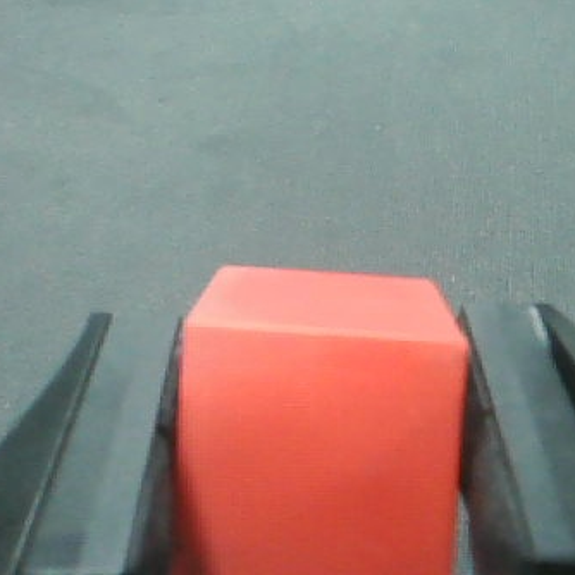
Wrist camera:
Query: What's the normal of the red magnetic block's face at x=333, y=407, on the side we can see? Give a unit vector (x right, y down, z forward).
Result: [-0.06, 0.22, -0.97]
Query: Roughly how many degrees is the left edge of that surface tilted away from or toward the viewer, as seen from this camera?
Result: 0 degrees.
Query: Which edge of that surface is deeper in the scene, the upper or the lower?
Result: The lower edge.
